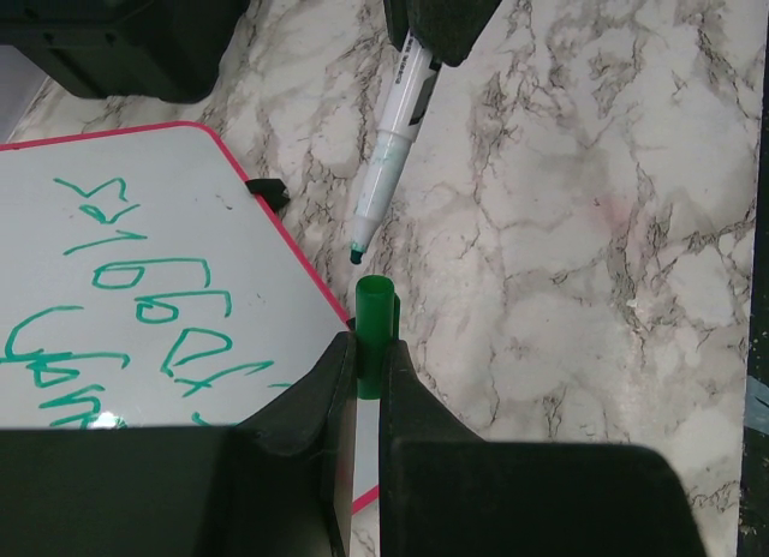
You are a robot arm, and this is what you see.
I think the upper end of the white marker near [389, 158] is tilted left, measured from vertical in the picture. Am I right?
no
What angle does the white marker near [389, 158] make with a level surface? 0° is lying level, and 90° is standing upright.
32 degrees
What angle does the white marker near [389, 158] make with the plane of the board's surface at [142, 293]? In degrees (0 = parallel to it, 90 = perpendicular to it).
58 degrees
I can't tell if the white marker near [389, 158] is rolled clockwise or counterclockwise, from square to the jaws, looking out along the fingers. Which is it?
clockwise
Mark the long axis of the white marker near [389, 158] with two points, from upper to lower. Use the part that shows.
[429, 40] and [353, 263]
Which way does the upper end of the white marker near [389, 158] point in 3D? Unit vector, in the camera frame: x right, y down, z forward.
[0.33, -0.91, -0.26]
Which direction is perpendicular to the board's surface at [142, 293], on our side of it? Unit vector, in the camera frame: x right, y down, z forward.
[0.26, -0.62, -0.74]
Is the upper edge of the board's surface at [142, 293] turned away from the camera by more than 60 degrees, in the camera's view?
no
